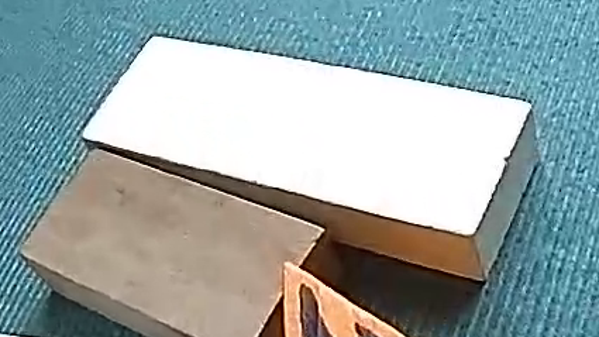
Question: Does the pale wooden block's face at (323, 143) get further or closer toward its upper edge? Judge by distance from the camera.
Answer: further

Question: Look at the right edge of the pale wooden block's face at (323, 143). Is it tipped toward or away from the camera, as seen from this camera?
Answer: toward

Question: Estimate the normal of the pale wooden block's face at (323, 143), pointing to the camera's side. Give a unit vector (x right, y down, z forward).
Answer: [-0.32, -0.59, -0.74]

